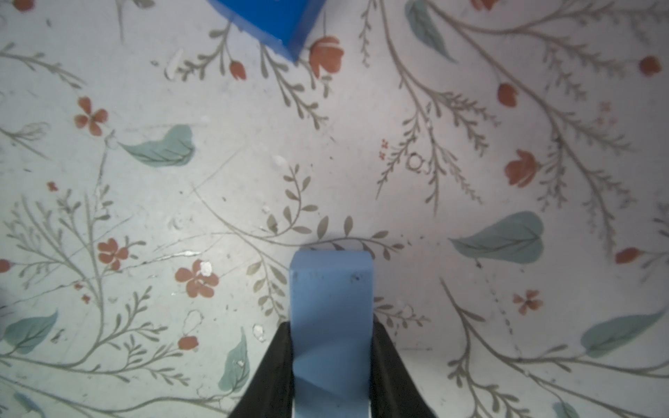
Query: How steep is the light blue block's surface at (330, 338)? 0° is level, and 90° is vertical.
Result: 5 degrees
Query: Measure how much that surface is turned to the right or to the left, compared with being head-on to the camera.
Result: 0 degrees
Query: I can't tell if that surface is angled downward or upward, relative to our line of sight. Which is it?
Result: Down
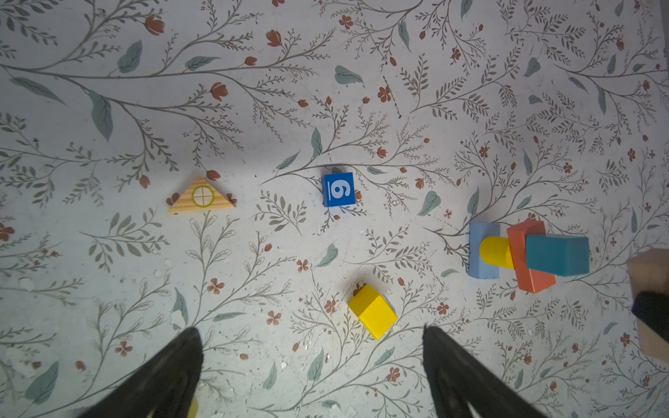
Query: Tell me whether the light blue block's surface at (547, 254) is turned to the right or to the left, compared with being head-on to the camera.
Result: Left
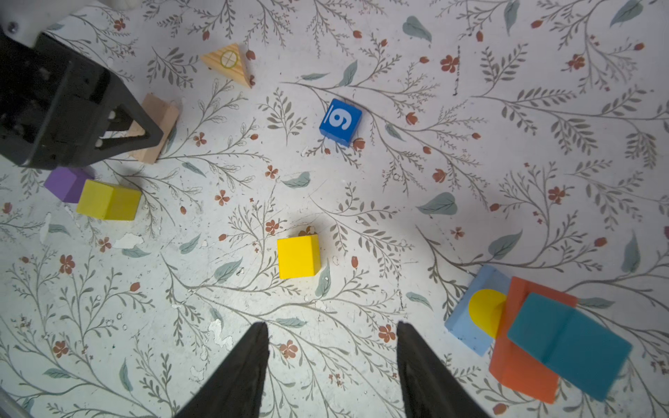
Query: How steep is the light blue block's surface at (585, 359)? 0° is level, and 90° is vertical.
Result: 7 degrees
